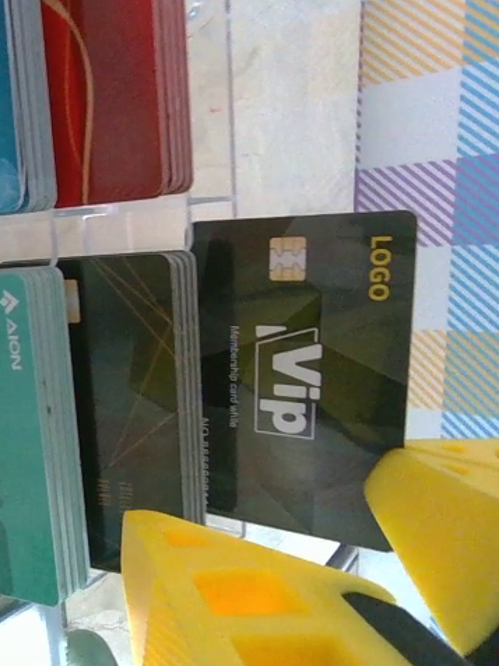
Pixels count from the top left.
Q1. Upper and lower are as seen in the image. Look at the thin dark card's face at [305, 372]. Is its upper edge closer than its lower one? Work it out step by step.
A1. Normal (right, down, forward): (-0.25, 0.18, -0.95)
Result: Yes.

